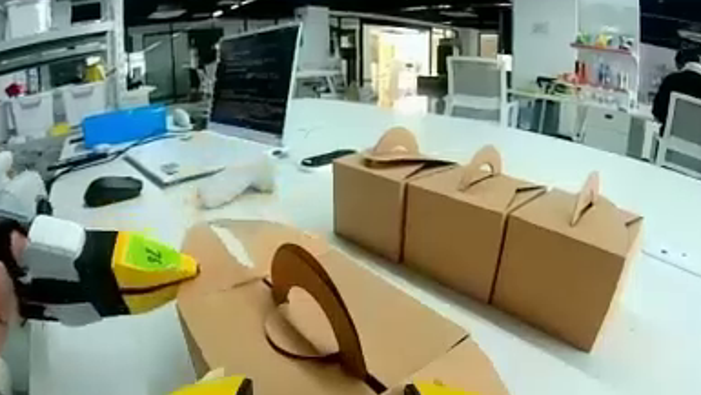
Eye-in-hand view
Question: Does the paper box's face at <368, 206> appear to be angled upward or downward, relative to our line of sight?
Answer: down

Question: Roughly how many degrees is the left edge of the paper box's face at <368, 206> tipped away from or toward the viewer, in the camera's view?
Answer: away by 47 degrees

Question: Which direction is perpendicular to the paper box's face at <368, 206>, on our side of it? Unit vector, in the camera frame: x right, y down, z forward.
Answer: [-0.73, 0.24, -0.63]

